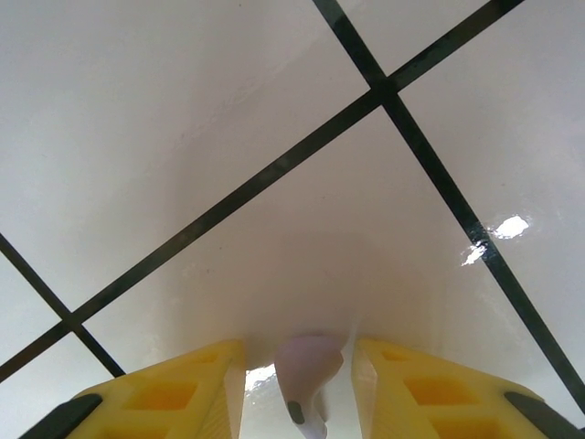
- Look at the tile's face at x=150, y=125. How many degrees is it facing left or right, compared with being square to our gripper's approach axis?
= 5° left.
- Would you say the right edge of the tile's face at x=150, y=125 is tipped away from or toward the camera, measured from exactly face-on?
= Toward the camera.
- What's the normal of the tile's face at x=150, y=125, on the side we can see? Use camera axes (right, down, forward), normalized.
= (-0.10, 0.23, -0.97)
